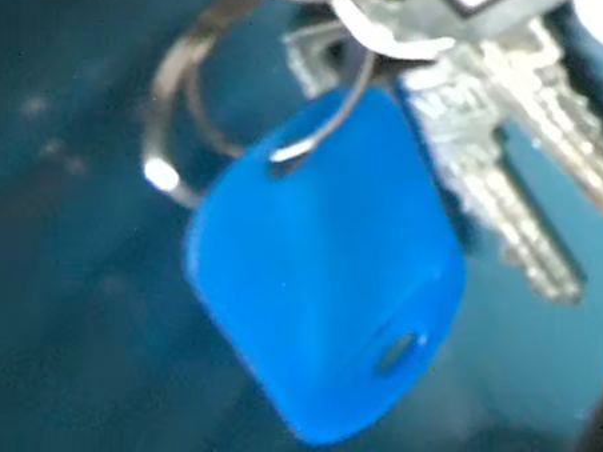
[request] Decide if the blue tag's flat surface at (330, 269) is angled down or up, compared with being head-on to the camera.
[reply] down
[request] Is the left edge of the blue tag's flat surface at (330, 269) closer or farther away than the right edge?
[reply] closer
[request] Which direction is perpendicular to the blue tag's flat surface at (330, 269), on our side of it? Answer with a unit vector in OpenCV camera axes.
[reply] x=0.52, y=0.45, z=-0.73
